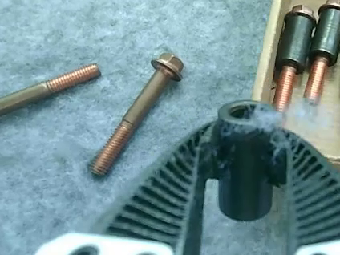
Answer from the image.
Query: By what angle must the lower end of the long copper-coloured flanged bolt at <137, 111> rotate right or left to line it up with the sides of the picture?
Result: Turn it right by 34°
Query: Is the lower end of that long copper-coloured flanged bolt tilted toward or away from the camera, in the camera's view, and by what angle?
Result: Toward the camera by 9°
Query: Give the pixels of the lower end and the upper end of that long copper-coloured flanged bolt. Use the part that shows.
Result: <95, 174> and <175, 55>
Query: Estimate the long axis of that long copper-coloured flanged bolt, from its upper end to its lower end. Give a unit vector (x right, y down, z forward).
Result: [-0.50, 0.85, -0.16]
